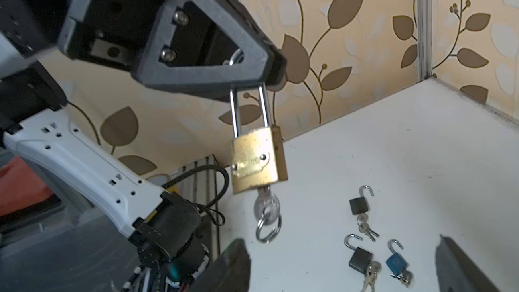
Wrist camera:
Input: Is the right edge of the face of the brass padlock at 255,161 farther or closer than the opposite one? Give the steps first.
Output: Normal (right, down, forward): (-0.61, -0.02, -0.79)
Result: Closer.
